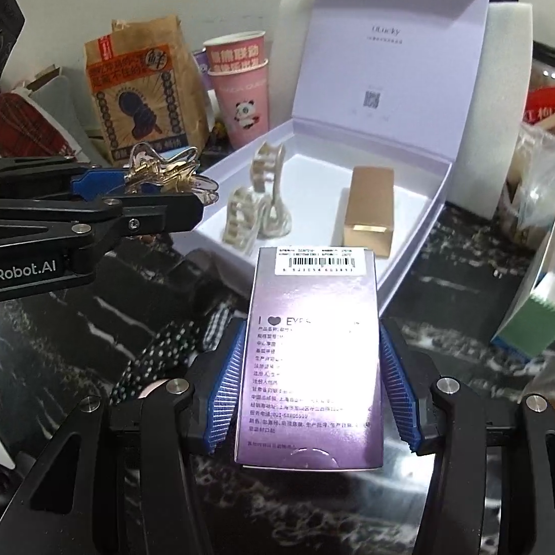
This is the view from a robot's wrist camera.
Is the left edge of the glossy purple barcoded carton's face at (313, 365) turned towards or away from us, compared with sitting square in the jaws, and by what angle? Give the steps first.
Normal (right, down, forward): (-0.10, -0.48, -0.87)
Line between the fingertips: (0.99, 0.01, -0.11)
Result: Away by 1 deg
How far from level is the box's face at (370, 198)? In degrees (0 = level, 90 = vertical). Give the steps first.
Normal (right, down, forward): (-0.16, -0.61, -0.77)
Up: (-0.13, -0.61, -0.78)
Result: 1 deg
